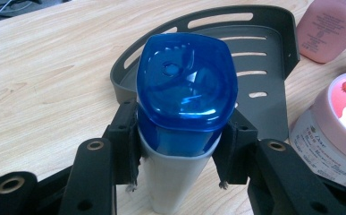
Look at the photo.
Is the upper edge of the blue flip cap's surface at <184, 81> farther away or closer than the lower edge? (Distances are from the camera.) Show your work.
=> Normal (right, down, forward): x=0.05, y=-0.38, z=-0.92
Result: Farther away
